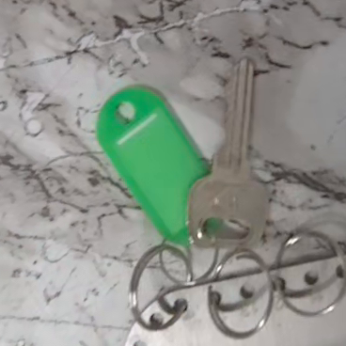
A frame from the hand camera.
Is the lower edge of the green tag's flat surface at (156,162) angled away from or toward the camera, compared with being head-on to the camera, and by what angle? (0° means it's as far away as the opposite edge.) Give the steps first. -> Normal (right, down, forward): [0.06, 0.13, -0.99]
Result: 6 degrees away.
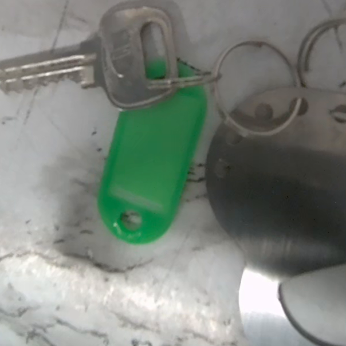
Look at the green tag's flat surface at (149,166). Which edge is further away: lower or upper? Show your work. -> Normal (right, down, forward): [-0.18, 0.30, -0.94]
Result: Lower.
